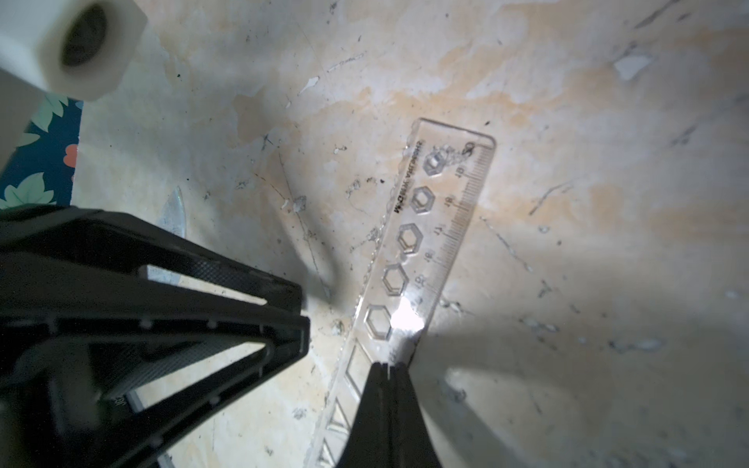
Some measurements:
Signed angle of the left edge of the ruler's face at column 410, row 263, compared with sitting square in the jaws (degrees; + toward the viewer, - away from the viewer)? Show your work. Normal (right, down, forward): [-0.52, 0.01, -0.85]
Line between the fingertips: [1.00, 0.01, -0.05]
Result: -29
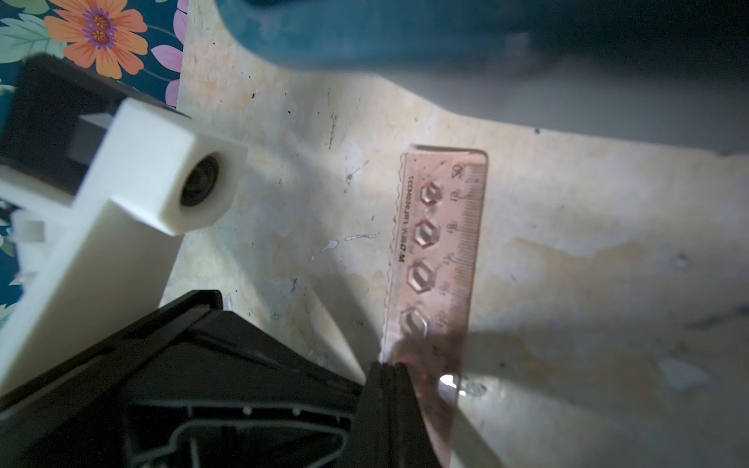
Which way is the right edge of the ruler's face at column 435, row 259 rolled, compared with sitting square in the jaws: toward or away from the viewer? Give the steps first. Normal (right, down, forward): [-0.67, 0.01, -0.74]
Line between the fingertips: [1.00, 0.01, -0.05]
Result: Toward.
